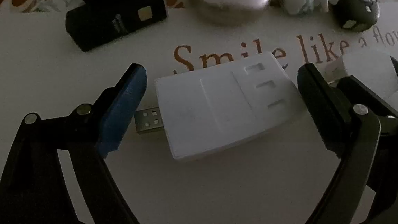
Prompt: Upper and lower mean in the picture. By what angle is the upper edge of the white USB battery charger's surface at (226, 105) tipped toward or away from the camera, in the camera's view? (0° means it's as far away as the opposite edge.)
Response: Away by 25°.

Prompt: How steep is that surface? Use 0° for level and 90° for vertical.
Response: 17°.

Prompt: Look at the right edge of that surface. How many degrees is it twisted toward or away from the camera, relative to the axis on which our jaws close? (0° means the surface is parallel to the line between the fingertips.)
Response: Away by 2°.

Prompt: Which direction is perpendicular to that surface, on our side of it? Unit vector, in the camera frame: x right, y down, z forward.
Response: (-0.03, -0.39, -0.92)

